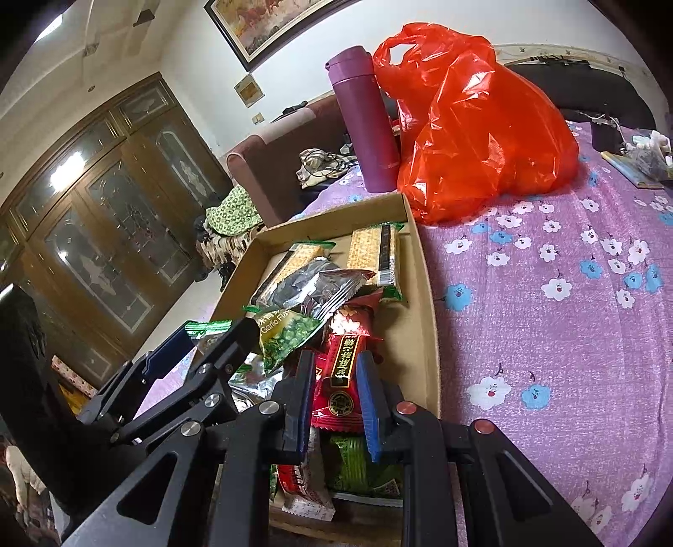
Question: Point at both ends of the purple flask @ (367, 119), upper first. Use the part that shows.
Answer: (341, 49) and (388, 192)

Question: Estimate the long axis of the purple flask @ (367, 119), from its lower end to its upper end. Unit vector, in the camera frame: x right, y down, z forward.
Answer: x=-0.31, y=-0.80, z=-0.52

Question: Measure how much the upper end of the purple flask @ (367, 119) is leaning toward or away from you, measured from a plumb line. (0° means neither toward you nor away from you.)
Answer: 7° away

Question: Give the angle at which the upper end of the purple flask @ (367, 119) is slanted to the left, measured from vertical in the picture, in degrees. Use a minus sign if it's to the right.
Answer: 18

